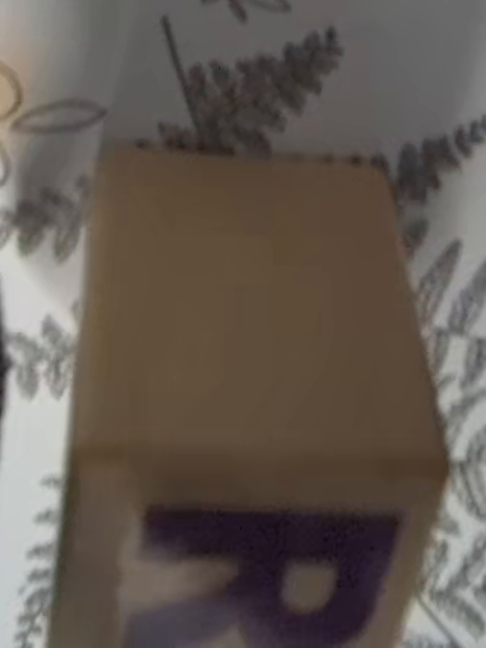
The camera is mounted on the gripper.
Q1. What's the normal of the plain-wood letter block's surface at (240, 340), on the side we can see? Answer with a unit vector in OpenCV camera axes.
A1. (0.15, -0.64, -0.75)

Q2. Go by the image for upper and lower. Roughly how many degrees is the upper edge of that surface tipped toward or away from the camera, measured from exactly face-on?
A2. 40 degrees away from the camera.

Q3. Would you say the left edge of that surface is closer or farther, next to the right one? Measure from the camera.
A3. Closer.

